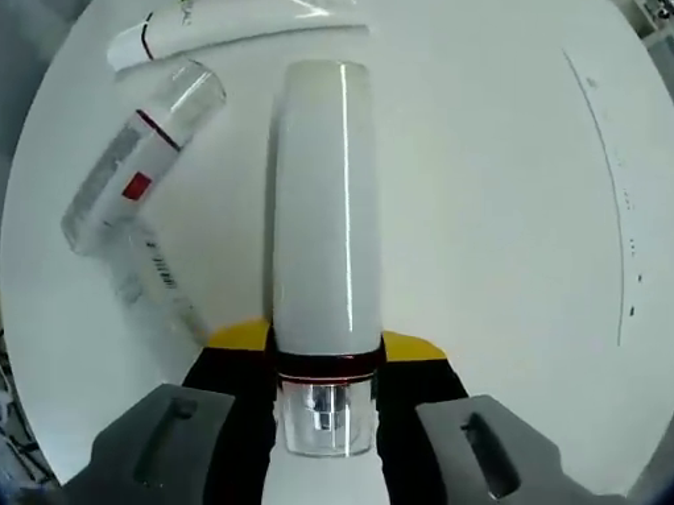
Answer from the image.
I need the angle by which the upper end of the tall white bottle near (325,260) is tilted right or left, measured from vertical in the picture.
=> 0°
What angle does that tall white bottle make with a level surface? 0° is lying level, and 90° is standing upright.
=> 1°
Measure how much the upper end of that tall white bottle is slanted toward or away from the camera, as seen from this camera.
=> away by 5°
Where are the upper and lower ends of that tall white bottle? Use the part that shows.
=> (326,61) and (324,457)
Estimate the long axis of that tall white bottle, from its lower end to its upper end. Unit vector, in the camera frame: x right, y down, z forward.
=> (0.00, -1.00, 0.08)
